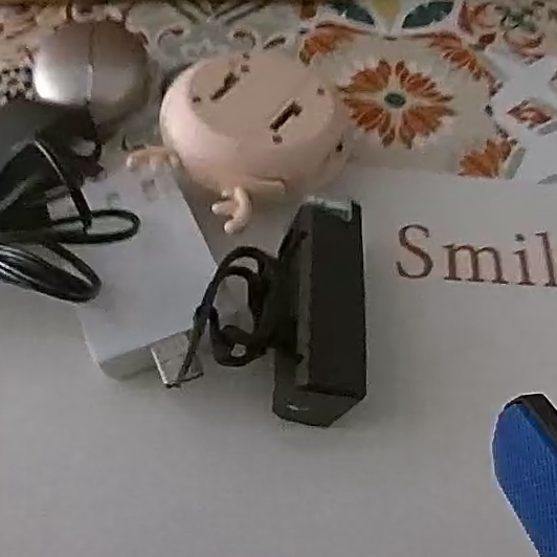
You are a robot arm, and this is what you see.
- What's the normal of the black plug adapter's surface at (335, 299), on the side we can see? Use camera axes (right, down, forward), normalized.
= [0.26, -0.51, -0.82]
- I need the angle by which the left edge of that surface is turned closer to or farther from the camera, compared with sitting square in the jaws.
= 11° closer to the camera
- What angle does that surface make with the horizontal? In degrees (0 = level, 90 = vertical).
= 14°
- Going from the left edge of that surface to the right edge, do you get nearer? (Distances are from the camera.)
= nope
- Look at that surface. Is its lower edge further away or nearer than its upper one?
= nearer
